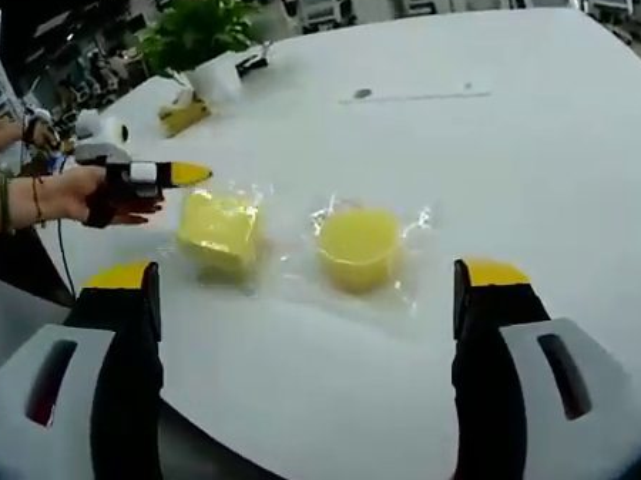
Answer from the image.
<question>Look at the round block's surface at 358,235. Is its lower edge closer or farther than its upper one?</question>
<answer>closer</answer>
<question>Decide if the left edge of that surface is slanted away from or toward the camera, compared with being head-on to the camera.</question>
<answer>away</answer>
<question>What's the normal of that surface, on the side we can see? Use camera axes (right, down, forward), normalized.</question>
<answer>x=-0.30, y=-0.55, z=-0.78</answer>
